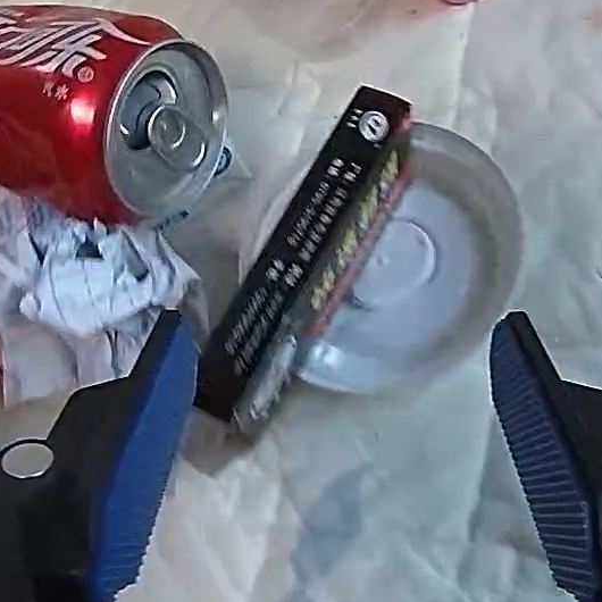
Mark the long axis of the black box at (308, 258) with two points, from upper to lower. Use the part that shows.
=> (403, 99) and (212, 415)
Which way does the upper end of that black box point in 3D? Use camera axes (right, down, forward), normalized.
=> x=0.48, y=-0.81, z=0.33
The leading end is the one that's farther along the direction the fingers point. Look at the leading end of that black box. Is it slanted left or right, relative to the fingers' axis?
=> Right
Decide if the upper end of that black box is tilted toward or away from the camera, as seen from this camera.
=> Away
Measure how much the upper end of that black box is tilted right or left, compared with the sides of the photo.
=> 31 degrees right
